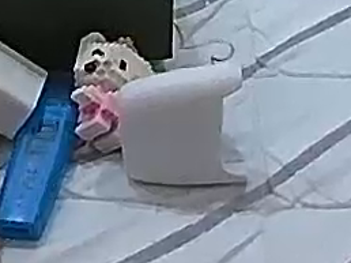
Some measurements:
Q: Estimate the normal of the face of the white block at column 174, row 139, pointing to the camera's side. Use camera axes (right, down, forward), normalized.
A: [-0.09, 0.38, -0.92]
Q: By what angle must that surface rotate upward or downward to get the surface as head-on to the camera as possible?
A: Turn it upward by 23°.
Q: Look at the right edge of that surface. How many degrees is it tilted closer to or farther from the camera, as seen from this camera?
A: Closer to the camera by 6°.
